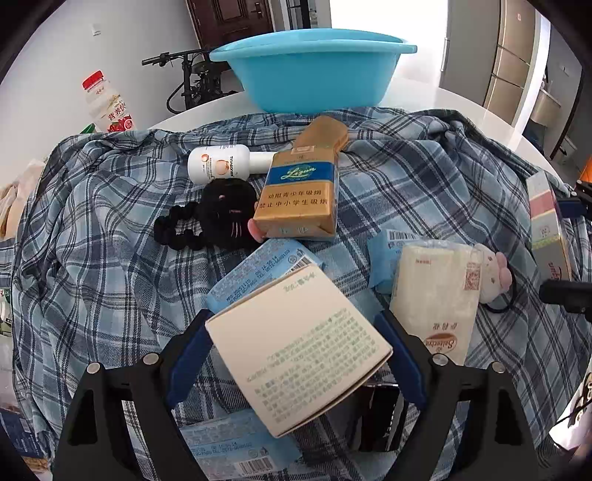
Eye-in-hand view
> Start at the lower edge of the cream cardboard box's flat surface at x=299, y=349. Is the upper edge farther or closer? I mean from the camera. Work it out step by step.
Normal (right, down, forward): (0.01, -0.66, -0.75)
Result: farther
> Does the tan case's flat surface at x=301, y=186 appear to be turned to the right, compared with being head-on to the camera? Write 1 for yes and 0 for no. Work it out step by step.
Normal (right, down, forward): (-0.21, -0.59, -0.78)
Result: 0
